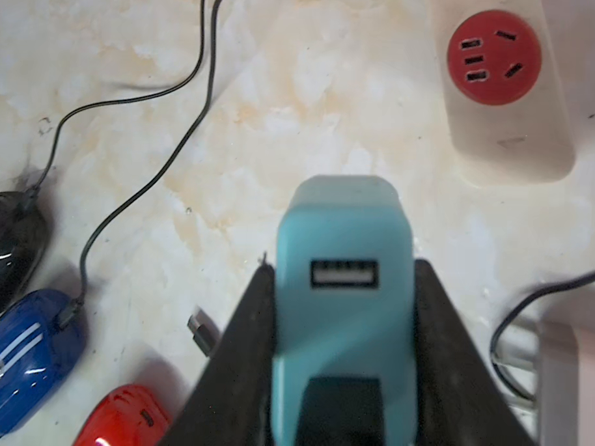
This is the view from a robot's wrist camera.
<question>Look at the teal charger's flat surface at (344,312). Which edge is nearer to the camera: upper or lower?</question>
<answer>the upper edge</answer>
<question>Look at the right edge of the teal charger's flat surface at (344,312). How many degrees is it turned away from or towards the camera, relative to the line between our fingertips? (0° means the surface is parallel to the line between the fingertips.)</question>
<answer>1° towards the camera</answer>
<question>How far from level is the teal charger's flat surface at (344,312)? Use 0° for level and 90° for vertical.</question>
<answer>20°</answer>
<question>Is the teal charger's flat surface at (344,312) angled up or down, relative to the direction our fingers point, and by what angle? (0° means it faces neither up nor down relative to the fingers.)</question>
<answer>35° up</answer>
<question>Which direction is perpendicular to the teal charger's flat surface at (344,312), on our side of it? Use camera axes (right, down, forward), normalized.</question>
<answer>[-0.13, 0.21, -0.97]</answer>
